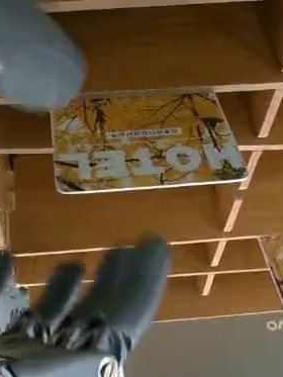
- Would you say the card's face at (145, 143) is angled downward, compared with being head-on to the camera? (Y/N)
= N
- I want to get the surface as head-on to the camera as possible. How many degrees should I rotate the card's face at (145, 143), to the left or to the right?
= turn it to the left by 7°
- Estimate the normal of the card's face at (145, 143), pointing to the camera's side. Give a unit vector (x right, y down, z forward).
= [0.08, -0.67, -0.74]
